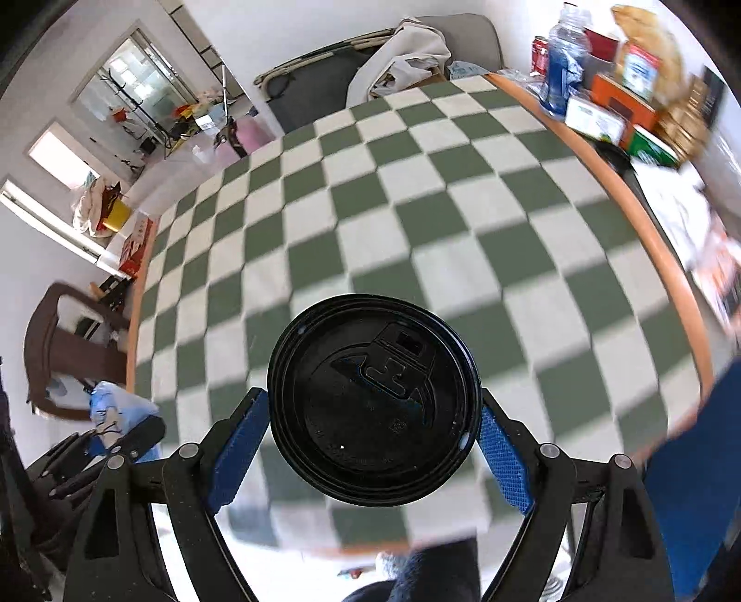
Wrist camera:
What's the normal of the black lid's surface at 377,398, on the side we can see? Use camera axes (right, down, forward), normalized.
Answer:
[-0.12, -0.31, -0.94]
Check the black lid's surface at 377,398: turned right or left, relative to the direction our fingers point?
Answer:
left
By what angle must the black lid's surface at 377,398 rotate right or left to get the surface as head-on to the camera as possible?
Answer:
turn it right by 5 deg
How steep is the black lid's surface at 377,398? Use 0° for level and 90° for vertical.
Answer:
10 deg
